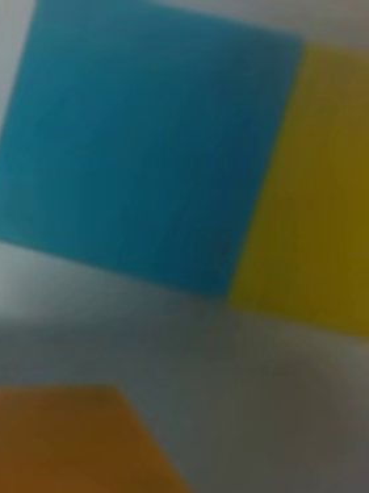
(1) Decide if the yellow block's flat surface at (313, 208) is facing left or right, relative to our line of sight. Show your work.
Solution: Normal (right, down, forward): x=0.19, y=0.00, z=-0.98
Result: right
